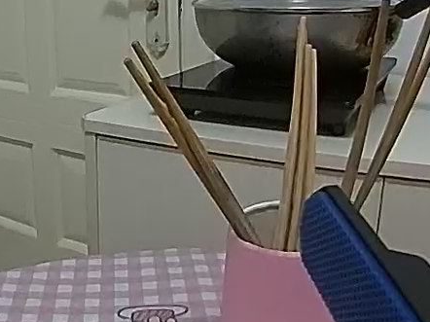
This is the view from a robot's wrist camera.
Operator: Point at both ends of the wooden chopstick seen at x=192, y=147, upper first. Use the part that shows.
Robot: x=128, y=47 and x=254, y=247
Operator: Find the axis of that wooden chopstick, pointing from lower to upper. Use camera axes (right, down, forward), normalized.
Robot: x=-0.49, y=-0.77, z=-0.41
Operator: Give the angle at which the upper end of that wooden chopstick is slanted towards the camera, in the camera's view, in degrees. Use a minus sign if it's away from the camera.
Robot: 23
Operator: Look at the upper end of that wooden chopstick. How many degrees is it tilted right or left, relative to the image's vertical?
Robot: 32° left
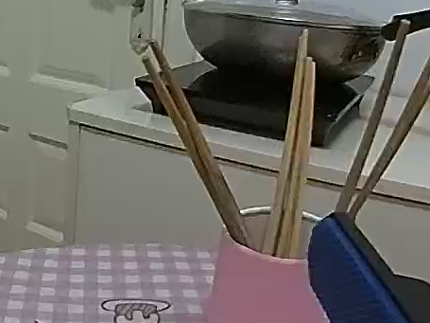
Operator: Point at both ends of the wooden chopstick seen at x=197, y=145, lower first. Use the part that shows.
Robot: x=245, y=246 and x=147, y=45
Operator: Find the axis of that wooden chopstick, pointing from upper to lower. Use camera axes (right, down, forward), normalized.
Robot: x=0.39, y=0.80, z=0.46
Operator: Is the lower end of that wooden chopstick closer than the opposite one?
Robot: no
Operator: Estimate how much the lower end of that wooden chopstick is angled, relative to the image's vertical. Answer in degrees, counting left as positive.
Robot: -26
